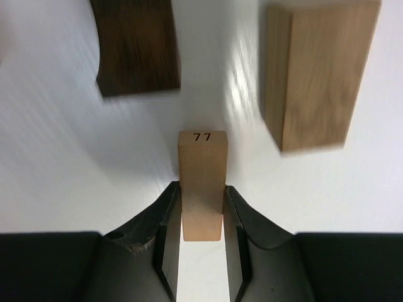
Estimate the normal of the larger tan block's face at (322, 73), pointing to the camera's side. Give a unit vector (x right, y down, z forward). [0.05, 0.56, -0.83]
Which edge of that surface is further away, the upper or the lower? Lower.
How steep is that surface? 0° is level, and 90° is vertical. 2°.
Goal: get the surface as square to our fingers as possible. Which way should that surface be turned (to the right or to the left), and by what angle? Turn it 3° left.
